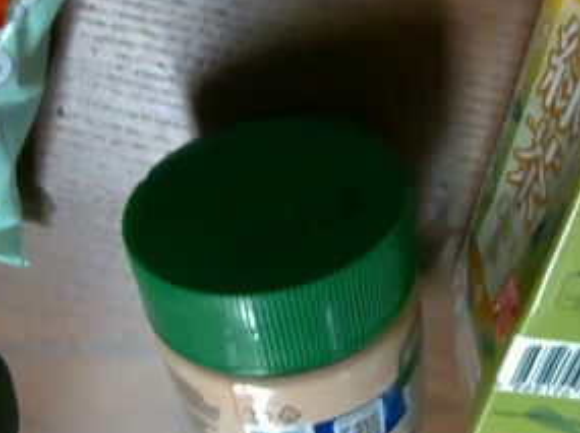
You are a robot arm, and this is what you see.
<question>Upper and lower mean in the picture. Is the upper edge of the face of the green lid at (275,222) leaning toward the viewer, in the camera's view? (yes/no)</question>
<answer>no</answer>
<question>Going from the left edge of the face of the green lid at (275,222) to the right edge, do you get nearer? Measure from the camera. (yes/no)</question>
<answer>yes</answer>
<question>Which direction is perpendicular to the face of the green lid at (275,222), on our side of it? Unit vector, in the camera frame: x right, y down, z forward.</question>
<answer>x=-0.12, y=-0.75, z=-0.65</answer>
